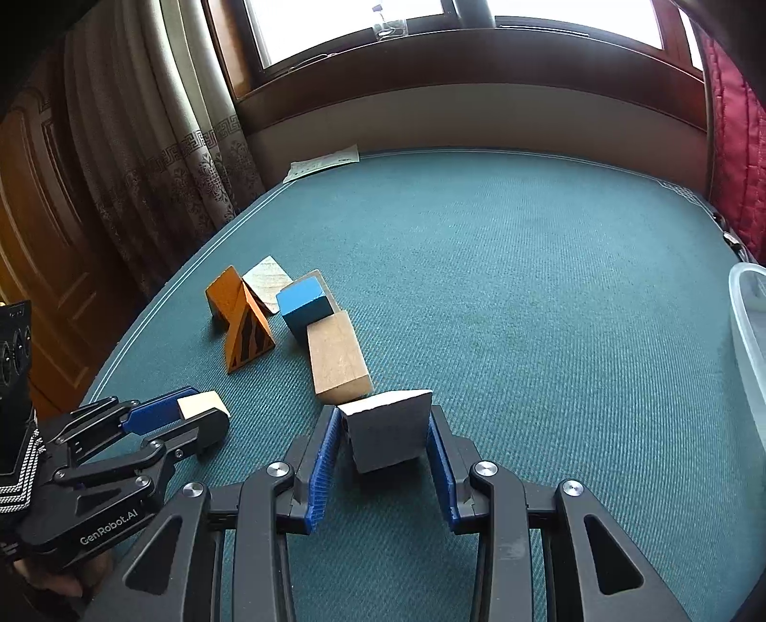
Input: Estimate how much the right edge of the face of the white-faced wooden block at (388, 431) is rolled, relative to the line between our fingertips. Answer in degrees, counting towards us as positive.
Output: -14
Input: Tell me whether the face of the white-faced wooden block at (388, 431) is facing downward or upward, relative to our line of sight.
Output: Down.
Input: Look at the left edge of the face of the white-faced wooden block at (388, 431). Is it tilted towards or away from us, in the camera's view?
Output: Towards.
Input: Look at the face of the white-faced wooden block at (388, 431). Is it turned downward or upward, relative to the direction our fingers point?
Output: Down.
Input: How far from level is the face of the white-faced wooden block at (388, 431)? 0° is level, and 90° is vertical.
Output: 74 deg.
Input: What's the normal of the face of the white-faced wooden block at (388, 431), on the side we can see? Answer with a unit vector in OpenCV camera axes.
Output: x=0.24, y=0.40, z=-0.89
